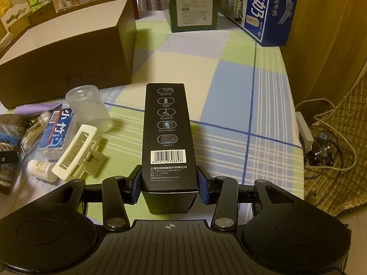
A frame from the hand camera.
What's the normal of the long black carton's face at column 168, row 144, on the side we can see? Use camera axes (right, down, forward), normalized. (0.05, -0.60, -0.80)
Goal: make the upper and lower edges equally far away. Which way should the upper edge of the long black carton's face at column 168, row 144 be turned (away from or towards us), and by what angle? Turn it 35 deg towards us
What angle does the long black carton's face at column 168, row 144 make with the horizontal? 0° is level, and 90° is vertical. 5 deg
